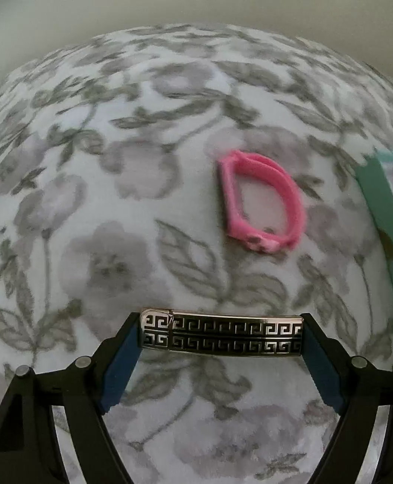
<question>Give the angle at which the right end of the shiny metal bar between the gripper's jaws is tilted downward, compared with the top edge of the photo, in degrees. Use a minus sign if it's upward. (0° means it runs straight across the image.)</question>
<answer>5</answer>
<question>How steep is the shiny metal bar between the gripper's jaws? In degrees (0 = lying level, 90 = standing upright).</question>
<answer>5°</answer>
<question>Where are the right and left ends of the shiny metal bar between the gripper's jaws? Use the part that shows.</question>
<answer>(x=303, y=340) and (x=138, y=325)</answer>
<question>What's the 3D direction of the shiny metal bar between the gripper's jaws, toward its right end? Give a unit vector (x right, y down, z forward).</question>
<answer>(0.99, 0.09, -0.12)</answer>
